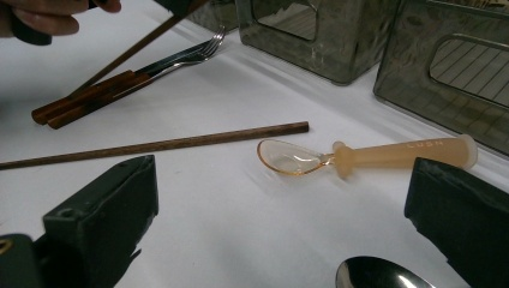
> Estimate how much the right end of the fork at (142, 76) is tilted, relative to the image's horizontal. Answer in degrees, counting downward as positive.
-23
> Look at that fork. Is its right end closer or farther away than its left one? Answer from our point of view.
farther away
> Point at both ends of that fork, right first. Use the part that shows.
(229, 39) and (38, 121)
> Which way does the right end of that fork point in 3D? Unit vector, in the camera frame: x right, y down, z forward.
[0.75, -0.51, 0.42]
